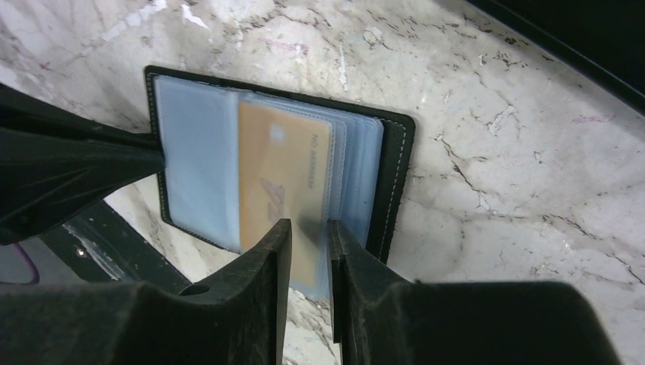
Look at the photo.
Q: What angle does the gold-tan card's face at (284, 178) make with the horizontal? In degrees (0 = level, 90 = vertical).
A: 2 degrees
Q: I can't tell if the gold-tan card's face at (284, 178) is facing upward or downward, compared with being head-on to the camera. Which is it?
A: down
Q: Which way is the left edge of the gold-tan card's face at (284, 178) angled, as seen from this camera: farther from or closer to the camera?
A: farther
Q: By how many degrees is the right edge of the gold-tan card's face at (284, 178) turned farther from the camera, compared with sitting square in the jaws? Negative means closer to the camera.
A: -29
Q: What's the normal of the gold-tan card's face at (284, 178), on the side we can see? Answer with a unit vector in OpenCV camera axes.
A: [-0.48, 0.31, -0.82]
